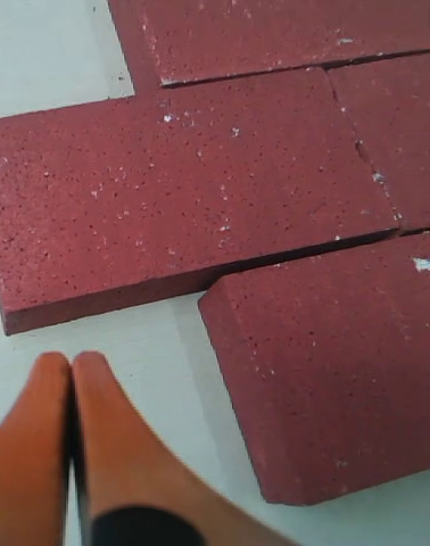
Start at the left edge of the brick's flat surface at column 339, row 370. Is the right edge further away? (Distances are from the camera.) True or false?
True
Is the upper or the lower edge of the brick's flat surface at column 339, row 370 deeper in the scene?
The upper edge
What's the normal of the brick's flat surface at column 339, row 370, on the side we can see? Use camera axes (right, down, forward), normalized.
(0.30, -0.34, -0.89)
